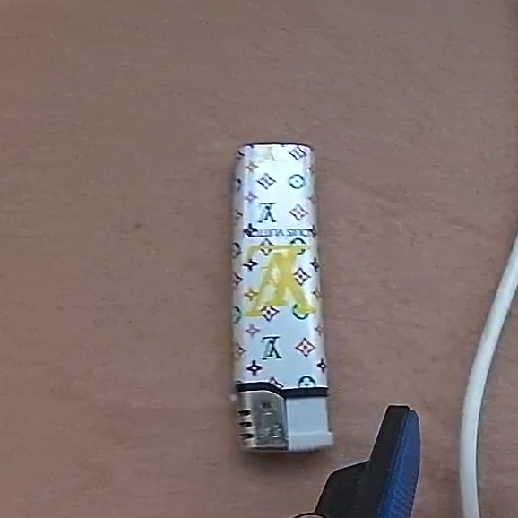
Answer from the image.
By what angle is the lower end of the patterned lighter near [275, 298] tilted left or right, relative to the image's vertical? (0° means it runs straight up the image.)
right by 2°
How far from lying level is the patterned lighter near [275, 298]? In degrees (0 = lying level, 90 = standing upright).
1°
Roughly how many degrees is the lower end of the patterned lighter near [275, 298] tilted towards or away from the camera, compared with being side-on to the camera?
towards by 16°
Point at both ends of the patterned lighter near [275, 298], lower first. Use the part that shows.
[284, 452] and [276, 143]
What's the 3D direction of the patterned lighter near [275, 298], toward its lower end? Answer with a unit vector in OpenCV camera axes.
[0.00, 0.94, -0.33]
